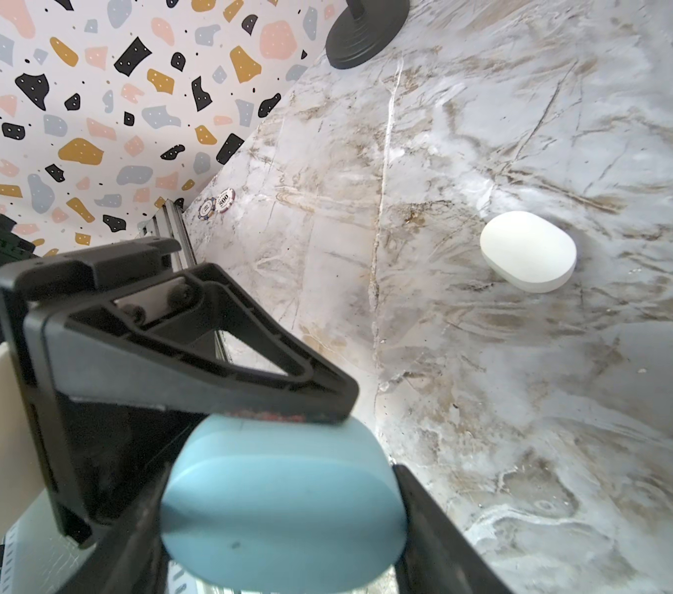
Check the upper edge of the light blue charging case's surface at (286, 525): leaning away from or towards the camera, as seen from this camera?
Towards the camera.
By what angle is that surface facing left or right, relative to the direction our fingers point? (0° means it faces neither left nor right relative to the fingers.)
1 deg left.
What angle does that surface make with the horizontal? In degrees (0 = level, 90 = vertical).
50 deg.
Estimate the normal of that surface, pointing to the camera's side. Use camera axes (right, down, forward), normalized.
[0.13, 0.23, -0.96]
